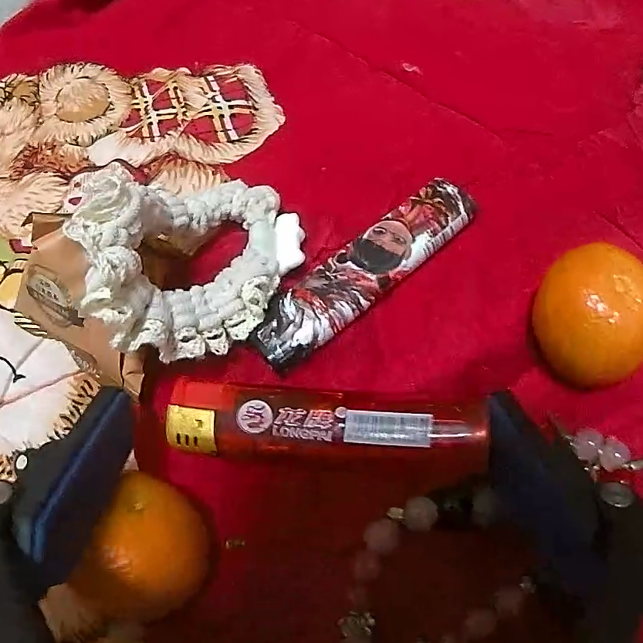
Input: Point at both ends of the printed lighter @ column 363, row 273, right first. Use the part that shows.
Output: column 464, row 188 and column 261, row 355
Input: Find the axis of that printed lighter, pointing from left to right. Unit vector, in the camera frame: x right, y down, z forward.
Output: x=0.75, y=-0.62, z=0.21
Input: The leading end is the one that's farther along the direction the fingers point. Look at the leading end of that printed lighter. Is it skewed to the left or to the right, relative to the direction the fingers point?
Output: Right.
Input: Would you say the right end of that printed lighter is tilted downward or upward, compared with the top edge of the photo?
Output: Up.
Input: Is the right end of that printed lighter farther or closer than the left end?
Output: Farther.
